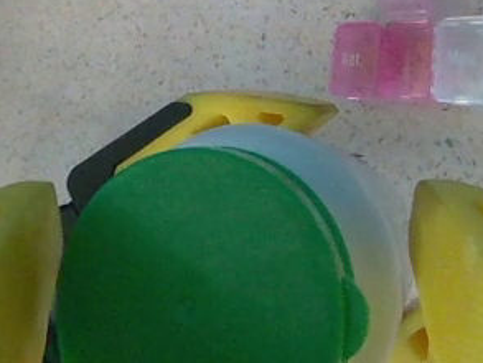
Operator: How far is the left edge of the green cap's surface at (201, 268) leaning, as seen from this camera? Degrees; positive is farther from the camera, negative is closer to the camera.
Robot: 19
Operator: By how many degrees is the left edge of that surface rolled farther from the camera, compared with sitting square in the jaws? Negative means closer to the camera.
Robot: 16
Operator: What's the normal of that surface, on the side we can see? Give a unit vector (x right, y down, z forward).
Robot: (-0.27, -0.03, -0.96)
